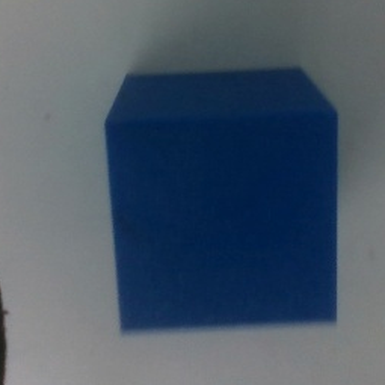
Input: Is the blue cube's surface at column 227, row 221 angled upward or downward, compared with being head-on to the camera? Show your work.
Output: Normal (right, down, forward): (-0.01, 0.33, -0.94)
Result: down
